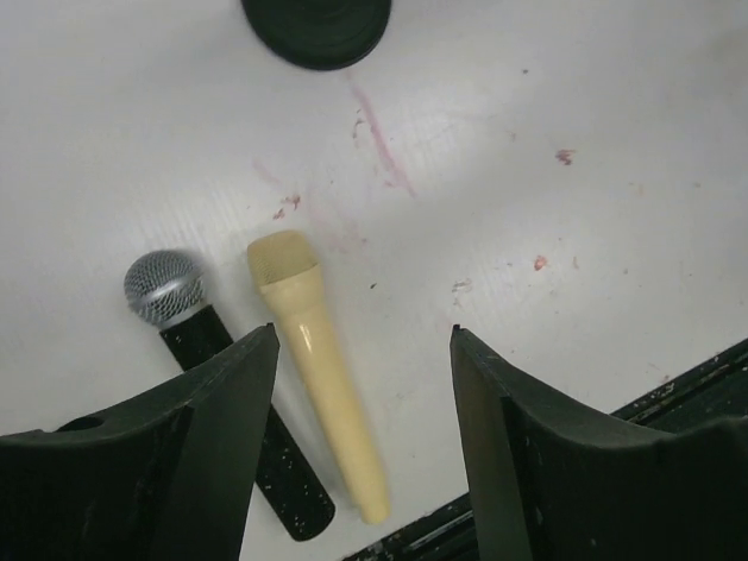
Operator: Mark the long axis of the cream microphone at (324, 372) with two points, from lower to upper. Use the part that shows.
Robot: (383, 521) and (271, 235)
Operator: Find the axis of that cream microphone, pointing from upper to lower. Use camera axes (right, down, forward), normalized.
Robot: [0.32, 0.92, 0.24]
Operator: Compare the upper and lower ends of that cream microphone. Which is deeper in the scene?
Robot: The lower end.
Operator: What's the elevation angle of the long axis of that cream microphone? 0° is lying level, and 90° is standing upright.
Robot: 6°.
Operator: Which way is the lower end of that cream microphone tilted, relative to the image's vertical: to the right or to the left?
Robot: To the right.
